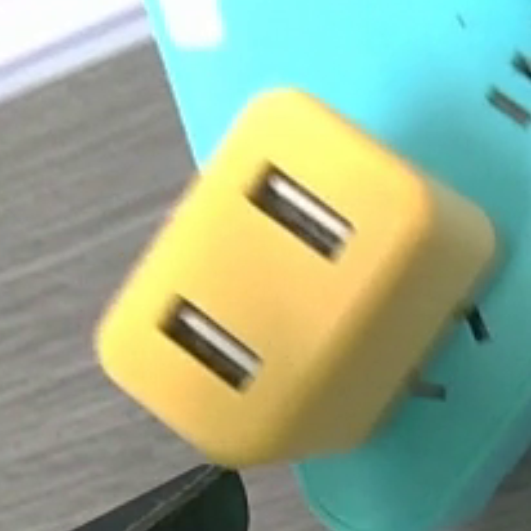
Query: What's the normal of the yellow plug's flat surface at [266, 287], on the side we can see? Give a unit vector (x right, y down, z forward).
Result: (-0.38, -0.08, -0.92)
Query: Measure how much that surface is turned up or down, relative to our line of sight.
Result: up by 4 degrees
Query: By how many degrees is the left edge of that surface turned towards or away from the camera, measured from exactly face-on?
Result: away from the camera by 22 degrees
